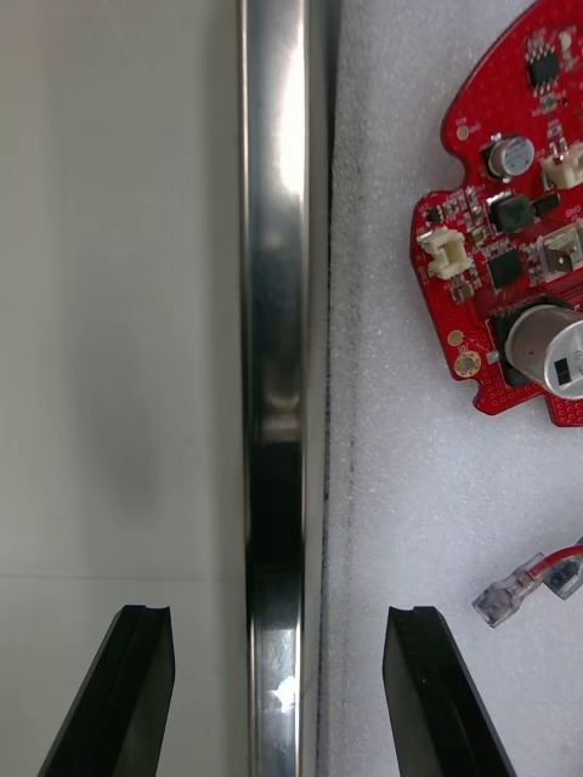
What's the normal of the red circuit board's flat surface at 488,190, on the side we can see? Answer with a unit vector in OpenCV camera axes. x=0.09, y=0.37, z=-0.93
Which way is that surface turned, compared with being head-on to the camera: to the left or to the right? right
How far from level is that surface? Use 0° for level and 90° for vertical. 10 degrees
